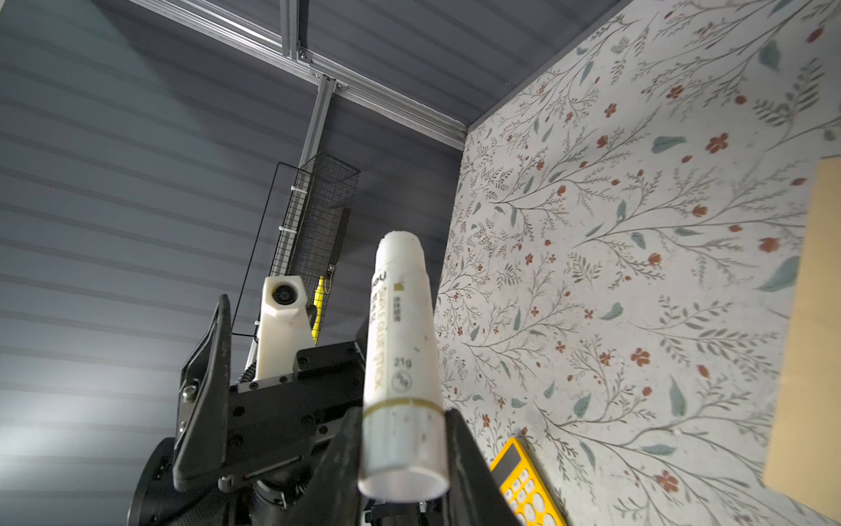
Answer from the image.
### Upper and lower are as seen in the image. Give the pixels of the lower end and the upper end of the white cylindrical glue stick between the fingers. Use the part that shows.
(406,502) and (399,231)

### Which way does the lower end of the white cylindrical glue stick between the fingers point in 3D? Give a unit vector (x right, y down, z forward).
(0.07, 0.64, -0.76)

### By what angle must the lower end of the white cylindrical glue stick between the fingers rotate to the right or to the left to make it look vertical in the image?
turn it 2 degrees left

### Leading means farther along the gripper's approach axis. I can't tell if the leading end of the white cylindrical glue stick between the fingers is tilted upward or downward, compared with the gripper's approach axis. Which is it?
up

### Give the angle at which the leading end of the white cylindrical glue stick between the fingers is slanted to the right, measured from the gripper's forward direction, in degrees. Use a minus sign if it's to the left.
-1

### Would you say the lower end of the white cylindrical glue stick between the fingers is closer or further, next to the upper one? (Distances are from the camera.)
closer

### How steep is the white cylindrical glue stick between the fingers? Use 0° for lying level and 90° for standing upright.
4 degrees

